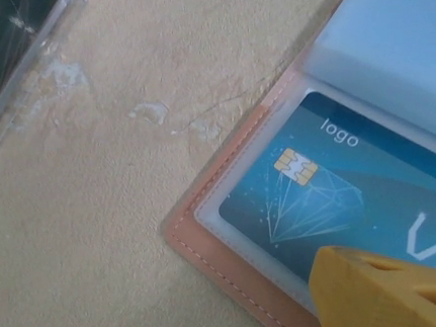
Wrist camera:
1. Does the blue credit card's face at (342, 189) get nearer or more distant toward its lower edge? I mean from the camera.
nearer
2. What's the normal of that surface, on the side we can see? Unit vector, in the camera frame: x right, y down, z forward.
[-0.05, -0.27, -0.96]
